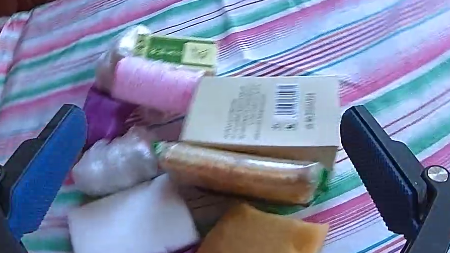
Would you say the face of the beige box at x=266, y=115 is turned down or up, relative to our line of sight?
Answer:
Up
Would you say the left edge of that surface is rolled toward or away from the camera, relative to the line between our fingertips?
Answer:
Away from the camera
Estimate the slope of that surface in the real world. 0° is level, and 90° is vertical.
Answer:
2°
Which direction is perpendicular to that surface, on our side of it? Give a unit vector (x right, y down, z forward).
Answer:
x=-0.23, y=-0.42, z=-0.88
